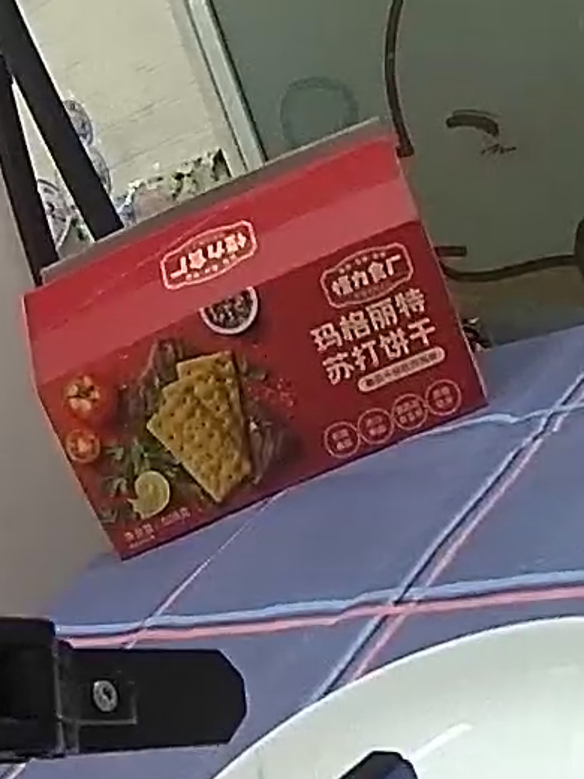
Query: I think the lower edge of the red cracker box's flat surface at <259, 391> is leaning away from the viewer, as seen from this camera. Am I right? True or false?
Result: true
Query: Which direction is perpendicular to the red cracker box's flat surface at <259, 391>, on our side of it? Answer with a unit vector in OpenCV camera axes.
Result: [-0.06, 0.23, -0.97]
